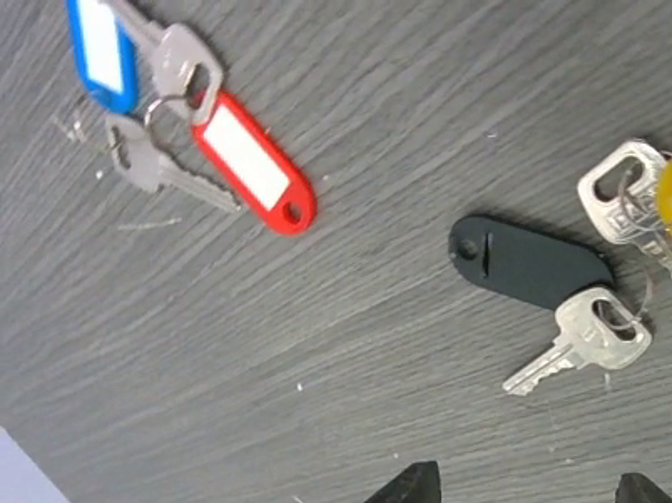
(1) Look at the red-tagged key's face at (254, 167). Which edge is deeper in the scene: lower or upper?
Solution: Lower.
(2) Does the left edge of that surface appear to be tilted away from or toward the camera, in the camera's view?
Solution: Away.
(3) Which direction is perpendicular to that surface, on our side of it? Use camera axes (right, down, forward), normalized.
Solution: [-0.58, 0.28, -0.76]
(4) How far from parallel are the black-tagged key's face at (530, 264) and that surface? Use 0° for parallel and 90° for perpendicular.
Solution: 9 degrees.
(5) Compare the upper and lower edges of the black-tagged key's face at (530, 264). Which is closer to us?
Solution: Upper.
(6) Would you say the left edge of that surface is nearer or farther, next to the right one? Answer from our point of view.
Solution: Farther.
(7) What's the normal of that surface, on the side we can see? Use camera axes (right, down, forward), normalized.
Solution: [-0.61, 0.41, -0.68]
